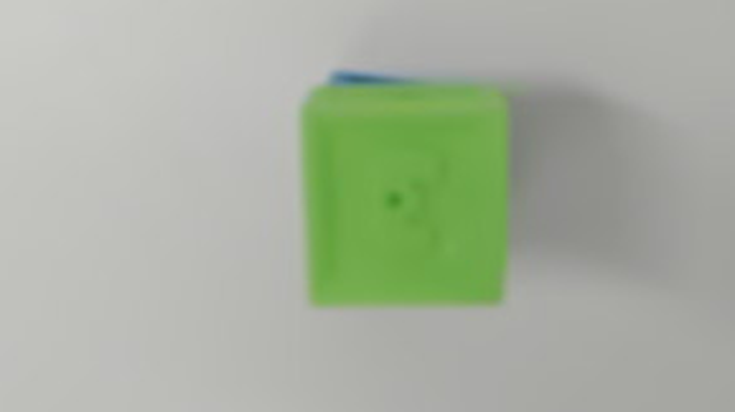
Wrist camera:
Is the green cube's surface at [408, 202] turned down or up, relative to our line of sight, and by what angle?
Down by 8 degrees.
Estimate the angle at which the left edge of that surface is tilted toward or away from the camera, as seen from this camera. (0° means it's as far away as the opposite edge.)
Toward the camera by 1 degree.
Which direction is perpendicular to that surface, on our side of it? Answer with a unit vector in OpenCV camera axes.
[-0.01, 0.14, -0.99]
